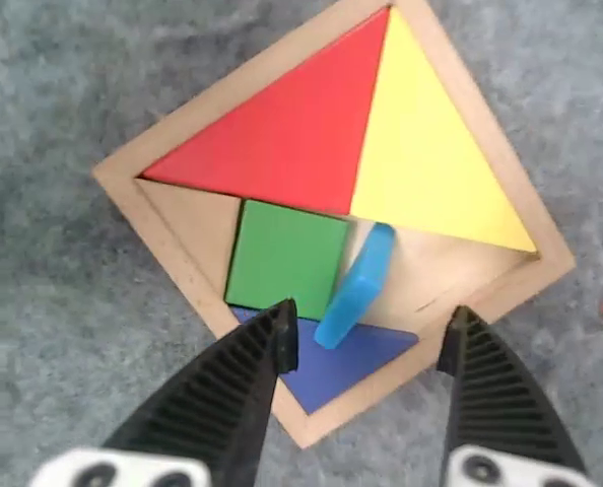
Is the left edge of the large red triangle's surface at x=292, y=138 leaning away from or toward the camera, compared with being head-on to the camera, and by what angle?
0°
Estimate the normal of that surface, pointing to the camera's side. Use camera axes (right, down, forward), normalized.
x=0.01, y=0.12, z=-0.99
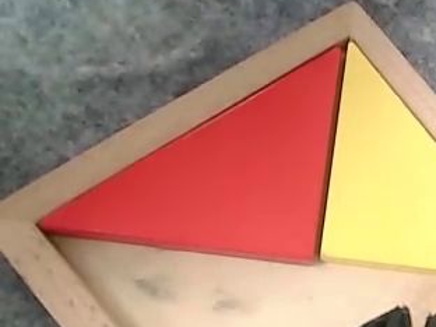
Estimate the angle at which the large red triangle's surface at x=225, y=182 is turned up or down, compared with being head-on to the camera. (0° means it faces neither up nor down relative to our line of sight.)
Up by 20°
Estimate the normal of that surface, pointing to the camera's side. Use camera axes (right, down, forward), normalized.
x=-0.08, y=-0.36, z=-0.93
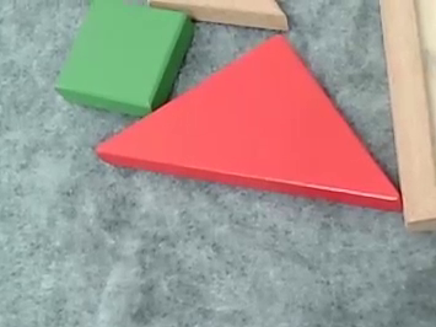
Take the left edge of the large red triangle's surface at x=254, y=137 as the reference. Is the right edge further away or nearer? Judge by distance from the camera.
Nearer
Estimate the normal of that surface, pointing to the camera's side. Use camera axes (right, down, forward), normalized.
x=-0.30, y=-0.47, z=-0.83
